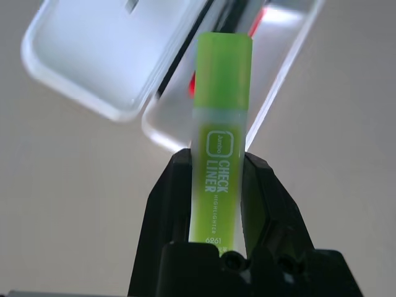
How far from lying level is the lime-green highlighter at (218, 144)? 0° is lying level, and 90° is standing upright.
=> 18°
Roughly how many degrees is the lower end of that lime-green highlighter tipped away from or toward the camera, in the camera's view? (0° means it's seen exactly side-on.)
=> 7° away
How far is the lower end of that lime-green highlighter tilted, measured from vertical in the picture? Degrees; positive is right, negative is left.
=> -3
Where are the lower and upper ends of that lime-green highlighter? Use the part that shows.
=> (213, 253) and (224, 33)
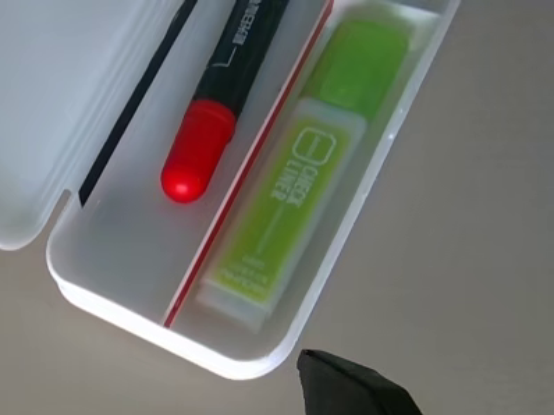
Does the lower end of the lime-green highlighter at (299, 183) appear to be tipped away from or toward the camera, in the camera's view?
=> toward
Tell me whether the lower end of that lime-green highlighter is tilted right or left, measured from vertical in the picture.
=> left
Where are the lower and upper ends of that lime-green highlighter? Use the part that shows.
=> (231, 318) and (380, 18)
